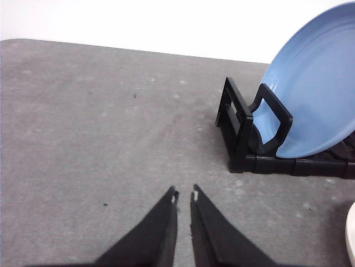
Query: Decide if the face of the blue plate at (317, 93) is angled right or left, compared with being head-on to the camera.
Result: left
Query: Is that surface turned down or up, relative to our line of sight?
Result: up
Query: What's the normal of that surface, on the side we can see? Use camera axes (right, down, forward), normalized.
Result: x=-0.91, y=-0.35, z=-0.23
